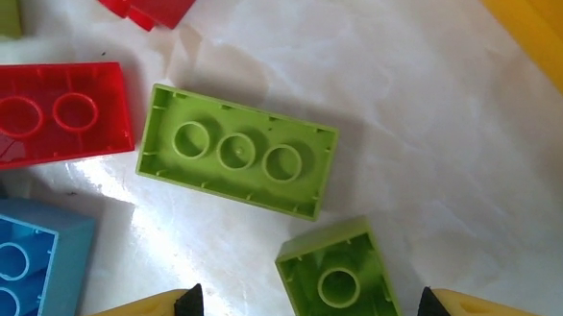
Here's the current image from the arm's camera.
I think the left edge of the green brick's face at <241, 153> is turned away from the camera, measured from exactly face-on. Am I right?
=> Yes.
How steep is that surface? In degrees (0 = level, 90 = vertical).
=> 3 deg.
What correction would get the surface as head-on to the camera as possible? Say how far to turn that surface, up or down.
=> Turn it 6 deg up.
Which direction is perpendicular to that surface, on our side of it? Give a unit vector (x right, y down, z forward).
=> x=-0.15, y=0.12, z=-0.98
